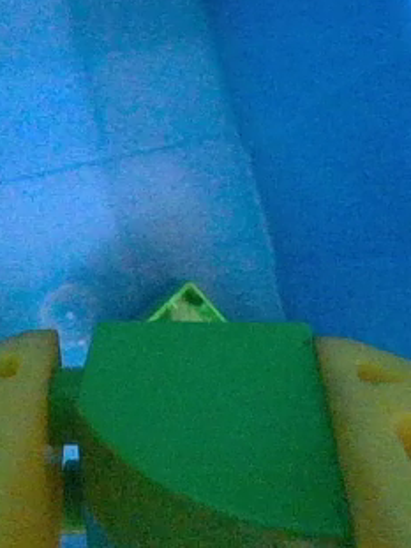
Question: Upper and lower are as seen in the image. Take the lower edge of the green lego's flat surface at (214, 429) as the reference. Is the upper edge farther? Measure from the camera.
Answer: yes

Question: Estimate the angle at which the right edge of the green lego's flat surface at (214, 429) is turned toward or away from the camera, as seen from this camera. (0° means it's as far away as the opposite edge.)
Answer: away from the camera by 2 deg

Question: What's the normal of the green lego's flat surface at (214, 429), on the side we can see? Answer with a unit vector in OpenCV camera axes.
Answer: [0.02, -0.83, -0.56]

